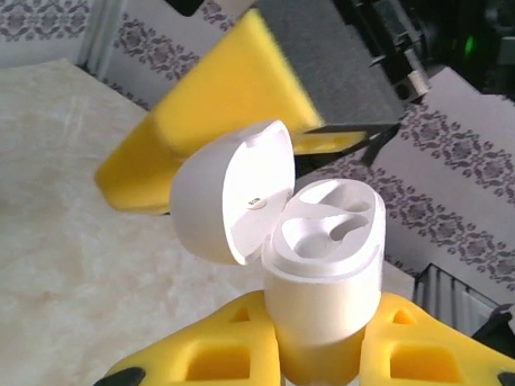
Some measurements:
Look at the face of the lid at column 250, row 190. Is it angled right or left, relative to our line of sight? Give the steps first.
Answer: Normal (right, down, forward): x=0.89, y=0.01, z=-0.45
Result: right
